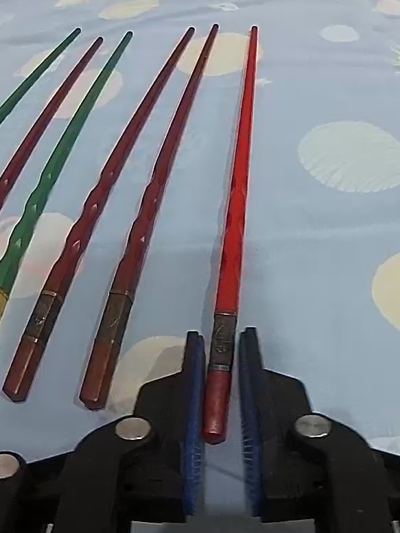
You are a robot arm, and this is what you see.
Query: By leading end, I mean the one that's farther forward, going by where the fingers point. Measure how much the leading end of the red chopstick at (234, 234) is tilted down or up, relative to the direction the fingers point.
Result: 40° up
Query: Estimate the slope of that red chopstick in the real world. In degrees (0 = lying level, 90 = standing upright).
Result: 0°
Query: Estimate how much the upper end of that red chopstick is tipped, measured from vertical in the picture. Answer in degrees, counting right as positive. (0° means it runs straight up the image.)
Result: 6
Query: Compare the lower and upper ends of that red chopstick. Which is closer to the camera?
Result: the lower end
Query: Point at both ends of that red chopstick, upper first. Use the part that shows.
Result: (254, 26) and (211, 442)
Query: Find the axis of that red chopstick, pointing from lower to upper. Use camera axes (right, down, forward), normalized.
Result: (0.13, -0.84, 0.52)
